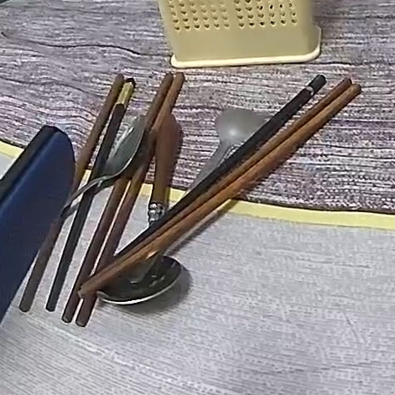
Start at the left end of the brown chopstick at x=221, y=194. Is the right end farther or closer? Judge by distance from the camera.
farther

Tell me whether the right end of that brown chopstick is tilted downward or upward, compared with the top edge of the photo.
up

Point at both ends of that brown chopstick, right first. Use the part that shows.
x=358, y=84 and x=79, y=294

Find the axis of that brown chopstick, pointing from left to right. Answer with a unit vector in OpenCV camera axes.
[0.74, -0.56, 0.37]

